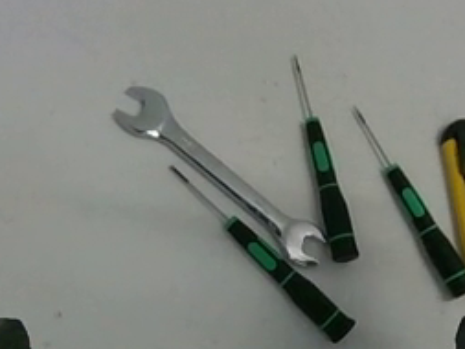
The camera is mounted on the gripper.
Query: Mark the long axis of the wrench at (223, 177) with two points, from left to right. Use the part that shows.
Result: (123, 93) and (320, 258)
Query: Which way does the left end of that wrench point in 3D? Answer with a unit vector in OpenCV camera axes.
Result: x=-0.77, y=-0.64, z=0.06
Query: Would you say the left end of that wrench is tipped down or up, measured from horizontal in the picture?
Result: Up.
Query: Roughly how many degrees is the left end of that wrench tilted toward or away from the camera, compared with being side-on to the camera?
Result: 4 degrees away from the camera.
